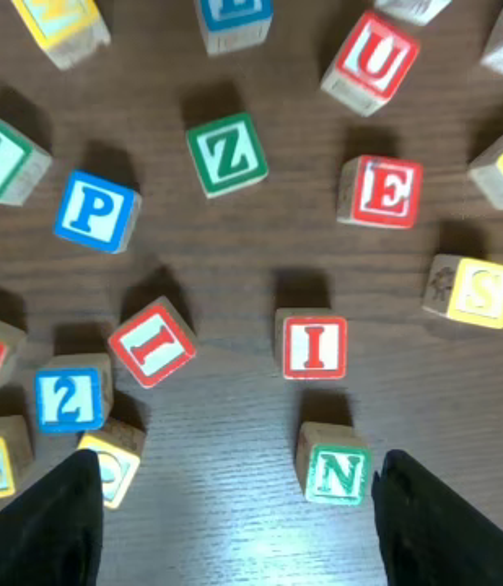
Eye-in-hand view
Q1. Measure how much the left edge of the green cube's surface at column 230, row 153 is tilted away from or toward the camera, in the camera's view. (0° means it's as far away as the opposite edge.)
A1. 3 deg toward the camera.

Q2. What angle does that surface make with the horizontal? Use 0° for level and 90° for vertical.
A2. 0 deg.

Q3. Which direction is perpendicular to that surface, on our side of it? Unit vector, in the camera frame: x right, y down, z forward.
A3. [0.08, 0.12, -0.99]

